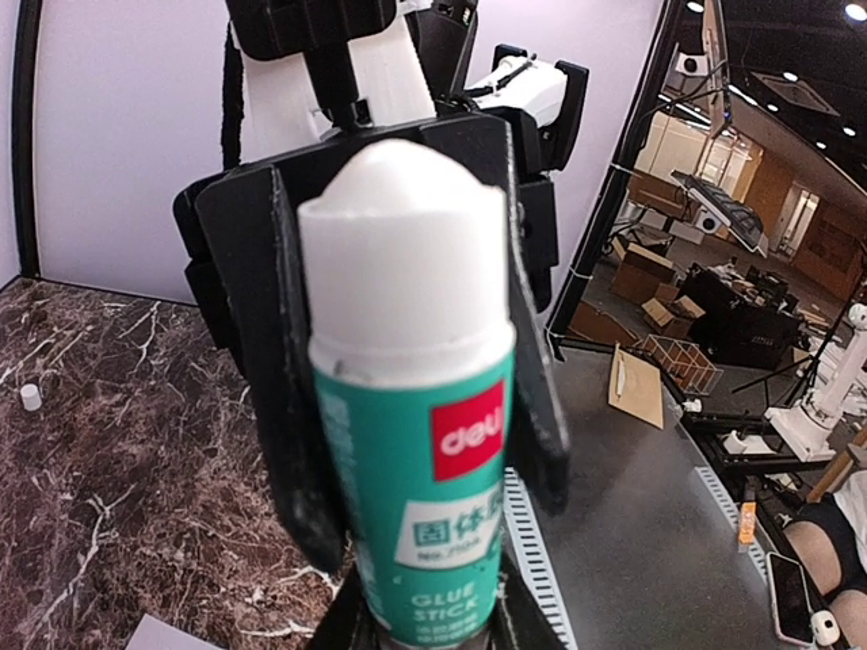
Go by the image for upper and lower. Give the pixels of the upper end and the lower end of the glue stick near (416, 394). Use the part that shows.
(394, 140) and (441, 648)
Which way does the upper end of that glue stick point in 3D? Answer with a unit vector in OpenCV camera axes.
[-0.07, -0.93, -0.35]
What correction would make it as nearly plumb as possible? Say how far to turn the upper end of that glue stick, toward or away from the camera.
Turn it toward the camera by 4 degrees.
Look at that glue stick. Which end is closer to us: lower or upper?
The upper end.
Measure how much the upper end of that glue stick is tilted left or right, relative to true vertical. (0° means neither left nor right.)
Left by 21 degrees.
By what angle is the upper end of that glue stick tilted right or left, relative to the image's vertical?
Left by 5 degrees.
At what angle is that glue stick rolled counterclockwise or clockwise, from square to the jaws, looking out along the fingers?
Counterclockwise by 3 degrees.
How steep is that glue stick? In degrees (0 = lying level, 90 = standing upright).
69 degrees.
